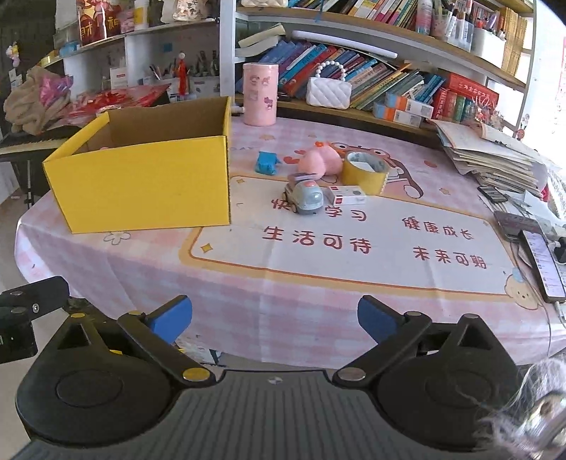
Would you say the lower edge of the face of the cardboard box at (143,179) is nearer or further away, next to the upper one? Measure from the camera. Further away.
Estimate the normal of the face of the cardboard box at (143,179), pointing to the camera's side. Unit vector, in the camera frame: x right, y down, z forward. [0.16, 0.66, -0.73]
